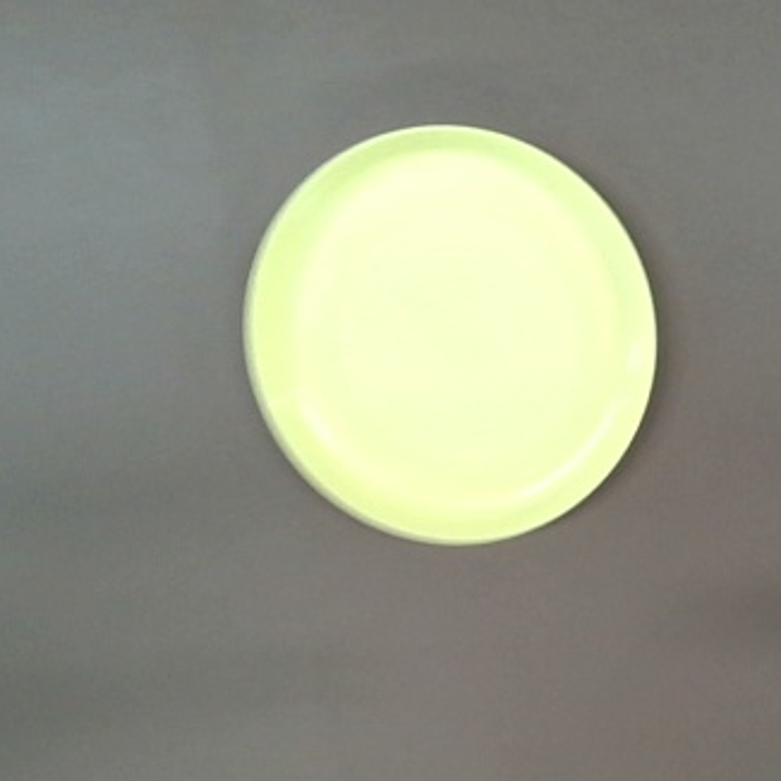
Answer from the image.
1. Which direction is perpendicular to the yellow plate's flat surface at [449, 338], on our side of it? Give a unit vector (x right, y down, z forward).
[-0.20, 0.15, -0.97]
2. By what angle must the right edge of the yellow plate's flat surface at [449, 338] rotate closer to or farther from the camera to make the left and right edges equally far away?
turn it 8 degrees farther from the camera
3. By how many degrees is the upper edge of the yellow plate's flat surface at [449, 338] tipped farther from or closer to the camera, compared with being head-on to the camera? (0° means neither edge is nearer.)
6 degrees closer to the camera
